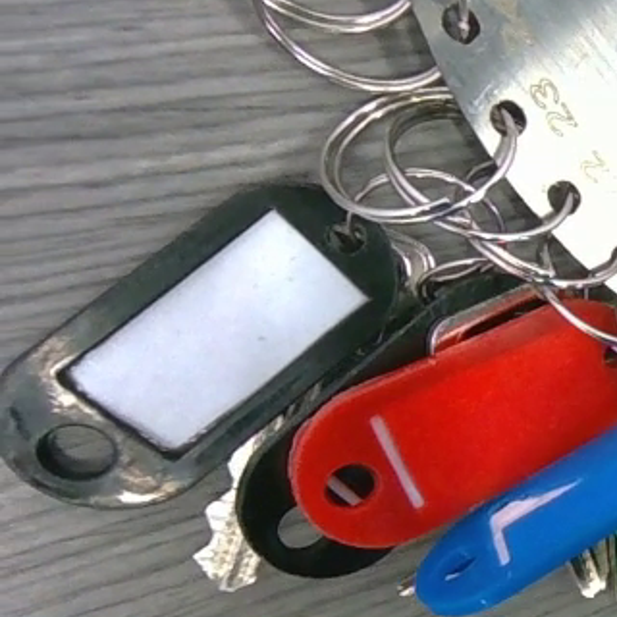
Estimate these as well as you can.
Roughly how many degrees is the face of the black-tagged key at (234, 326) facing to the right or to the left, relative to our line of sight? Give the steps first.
Normal (right, down, forward): (-0.01, 0.16, -0.99)
Result: To the left by 4 degrees.

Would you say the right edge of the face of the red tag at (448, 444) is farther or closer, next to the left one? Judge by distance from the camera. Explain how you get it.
Normal (right, down, forward): (0.09, 0.10, -0.99)
Result: Farther.

